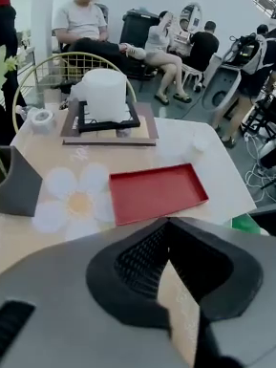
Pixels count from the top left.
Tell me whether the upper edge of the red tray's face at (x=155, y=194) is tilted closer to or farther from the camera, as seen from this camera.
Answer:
farther from the camera
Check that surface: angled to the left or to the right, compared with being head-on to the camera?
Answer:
to the right
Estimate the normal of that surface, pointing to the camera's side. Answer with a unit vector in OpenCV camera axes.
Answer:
(0.12, -0.45, -0.88)
